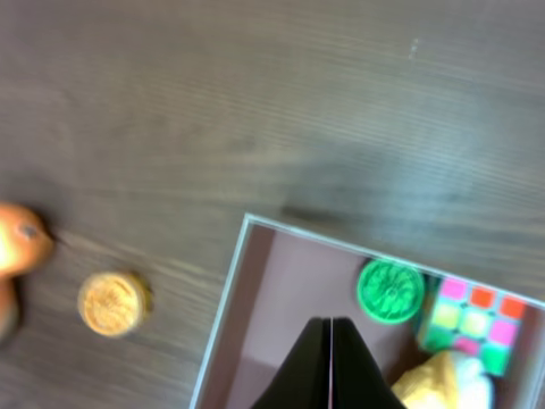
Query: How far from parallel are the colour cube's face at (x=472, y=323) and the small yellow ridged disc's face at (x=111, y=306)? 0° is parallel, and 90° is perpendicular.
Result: 4 degrees.
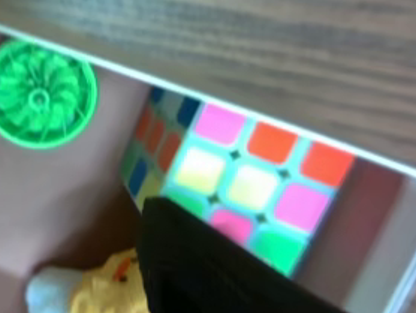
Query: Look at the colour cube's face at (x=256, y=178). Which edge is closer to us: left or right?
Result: Left.
